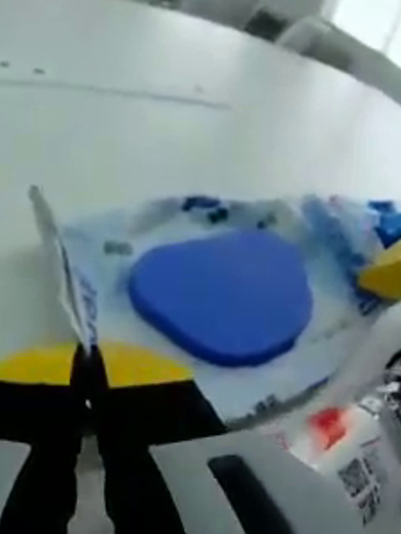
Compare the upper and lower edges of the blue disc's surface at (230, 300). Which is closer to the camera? Lower
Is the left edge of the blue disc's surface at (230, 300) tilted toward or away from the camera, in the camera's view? Toward
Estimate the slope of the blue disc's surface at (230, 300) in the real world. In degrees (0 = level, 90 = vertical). 2°
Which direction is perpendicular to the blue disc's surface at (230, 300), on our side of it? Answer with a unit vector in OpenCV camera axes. x=0.41, y=-0.63, z=-0.66
